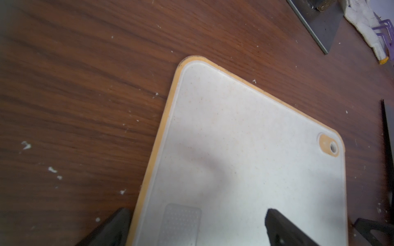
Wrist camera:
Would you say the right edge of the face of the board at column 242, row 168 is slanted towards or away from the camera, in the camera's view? Away from the camera.
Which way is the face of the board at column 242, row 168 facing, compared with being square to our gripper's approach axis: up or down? Up.
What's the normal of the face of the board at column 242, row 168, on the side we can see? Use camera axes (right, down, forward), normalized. x=0.36, y=-0.20, z=-0.91
